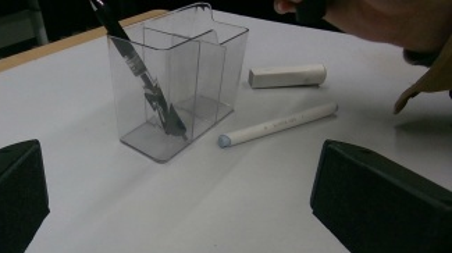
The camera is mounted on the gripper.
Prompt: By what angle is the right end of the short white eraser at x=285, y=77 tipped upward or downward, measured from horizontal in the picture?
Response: 3 degrees upward

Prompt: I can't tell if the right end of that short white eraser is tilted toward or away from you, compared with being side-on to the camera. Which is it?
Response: Away from me

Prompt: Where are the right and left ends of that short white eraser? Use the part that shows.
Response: x=326, y=74 and x=248, y=79

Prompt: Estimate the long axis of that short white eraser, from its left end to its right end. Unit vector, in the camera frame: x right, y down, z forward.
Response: x=0.97, y=-0.05, z=0.22

